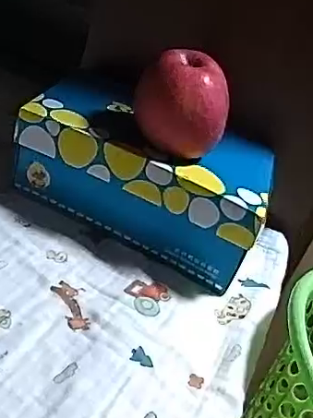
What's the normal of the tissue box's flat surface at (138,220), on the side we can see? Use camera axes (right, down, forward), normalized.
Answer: (-0.30, 0.51, -0.81)
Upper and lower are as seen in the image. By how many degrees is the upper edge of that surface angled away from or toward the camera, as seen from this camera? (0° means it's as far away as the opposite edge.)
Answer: 34 degrees toward the camera.
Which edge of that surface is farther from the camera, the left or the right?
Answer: The left edge.
